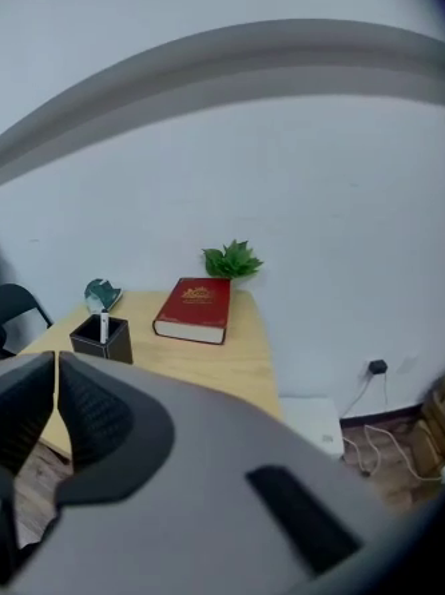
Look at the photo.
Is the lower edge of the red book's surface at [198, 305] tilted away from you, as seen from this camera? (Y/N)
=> N
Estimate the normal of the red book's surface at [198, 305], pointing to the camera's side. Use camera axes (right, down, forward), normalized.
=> x=-0.01, y=-0.88, z=-0.47
